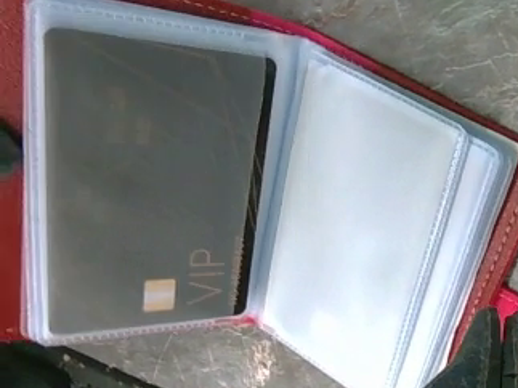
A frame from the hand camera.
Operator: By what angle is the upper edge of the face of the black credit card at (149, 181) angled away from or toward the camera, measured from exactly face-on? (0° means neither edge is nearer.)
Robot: toward by 23 degrees
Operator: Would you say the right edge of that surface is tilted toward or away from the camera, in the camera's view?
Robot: away
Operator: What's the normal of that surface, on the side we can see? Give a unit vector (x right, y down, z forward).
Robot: (0.30, 0.40, -0.87)
